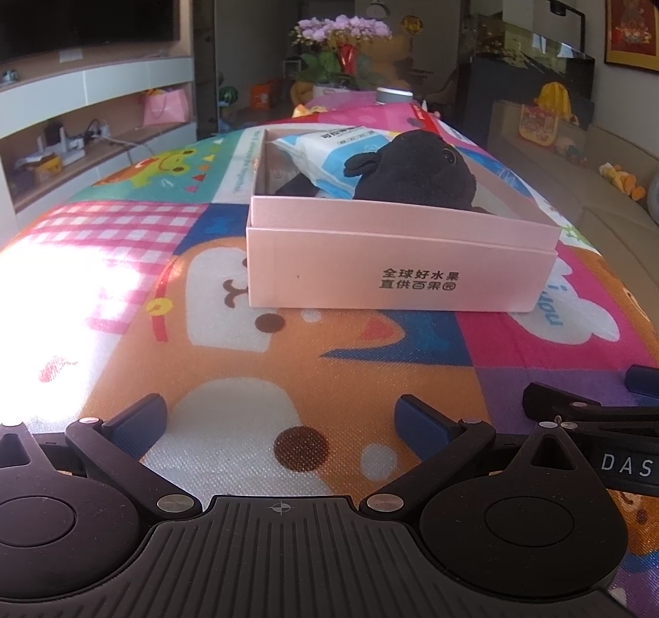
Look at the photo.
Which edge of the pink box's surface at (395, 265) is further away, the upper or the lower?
The lower edge
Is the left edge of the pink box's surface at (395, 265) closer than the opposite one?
Yes
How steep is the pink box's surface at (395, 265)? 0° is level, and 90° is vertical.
88 degrees
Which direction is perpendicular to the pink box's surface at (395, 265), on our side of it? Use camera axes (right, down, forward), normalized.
[0.09, 0.64, -0.77]
